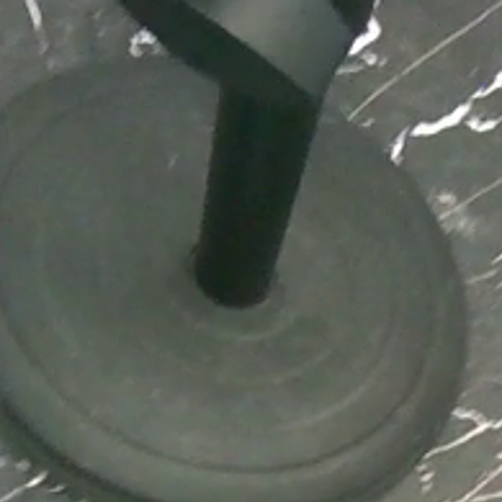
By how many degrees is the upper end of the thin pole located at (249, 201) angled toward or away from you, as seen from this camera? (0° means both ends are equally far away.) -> toward by 61 deg
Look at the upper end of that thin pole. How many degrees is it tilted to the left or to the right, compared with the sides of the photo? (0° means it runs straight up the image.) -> right by 14 deg
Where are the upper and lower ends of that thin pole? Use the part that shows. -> (276, 93) and (224, 304)
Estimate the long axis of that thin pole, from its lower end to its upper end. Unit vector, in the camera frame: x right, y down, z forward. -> [0.14, -0.44, -0.89]
